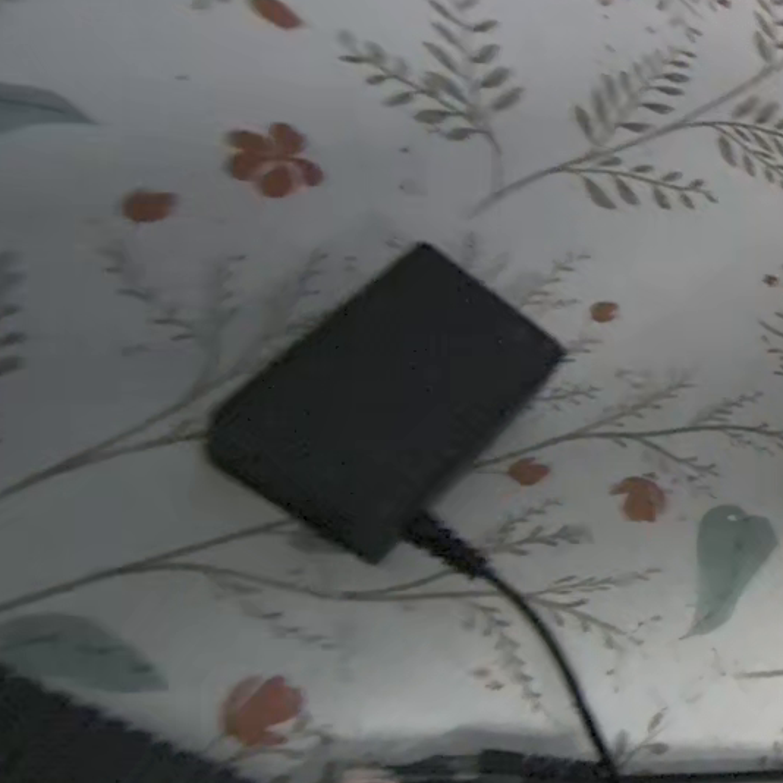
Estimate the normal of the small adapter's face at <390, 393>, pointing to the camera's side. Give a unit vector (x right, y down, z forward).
(0.15, -0.37, -0.92)
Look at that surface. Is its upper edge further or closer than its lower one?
further
